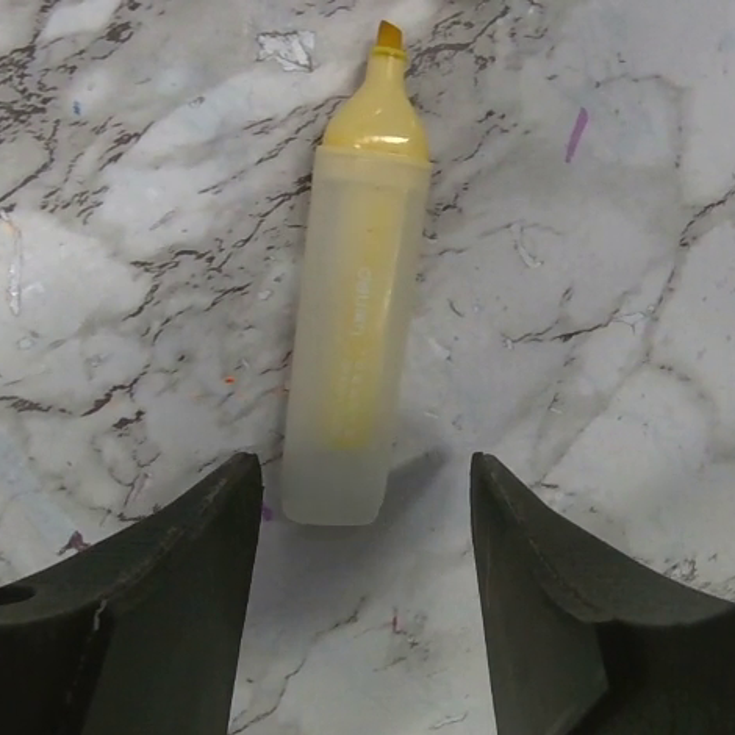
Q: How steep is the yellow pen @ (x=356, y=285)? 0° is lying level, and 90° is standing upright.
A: 1 deg.
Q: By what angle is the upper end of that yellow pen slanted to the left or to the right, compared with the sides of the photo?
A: To the right by 6 deg.
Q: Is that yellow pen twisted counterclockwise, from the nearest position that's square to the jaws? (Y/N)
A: N
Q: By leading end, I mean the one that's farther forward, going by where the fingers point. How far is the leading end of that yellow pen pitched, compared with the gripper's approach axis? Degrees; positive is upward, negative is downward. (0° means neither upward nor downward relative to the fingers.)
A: 53
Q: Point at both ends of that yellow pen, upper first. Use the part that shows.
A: (x=385, y=22) and (x=330, y=525)
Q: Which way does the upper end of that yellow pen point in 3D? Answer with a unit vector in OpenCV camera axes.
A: x=0.11, y=-0.97, z=-0.21
